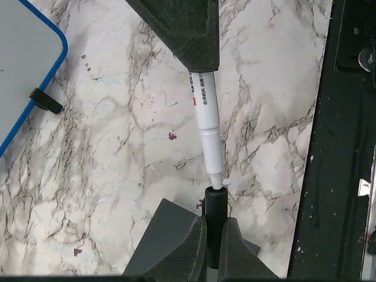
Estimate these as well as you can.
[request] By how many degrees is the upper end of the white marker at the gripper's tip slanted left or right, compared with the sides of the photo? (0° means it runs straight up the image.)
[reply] left by 8°
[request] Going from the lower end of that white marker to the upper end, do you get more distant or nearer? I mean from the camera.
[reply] nearer
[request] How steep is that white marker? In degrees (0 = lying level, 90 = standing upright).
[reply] 39°
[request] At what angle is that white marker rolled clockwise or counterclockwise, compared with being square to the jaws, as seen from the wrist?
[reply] counterclockwise by 7°
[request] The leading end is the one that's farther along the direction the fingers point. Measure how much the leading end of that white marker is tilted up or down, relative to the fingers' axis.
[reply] up by 66°
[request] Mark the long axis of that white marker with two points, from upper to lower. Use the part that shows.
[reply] <201, 71> and <218, 189>
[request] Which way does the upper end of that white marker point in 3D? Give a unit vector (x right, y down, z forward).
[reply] x=-0.16, y=-0.95, z=-0.28
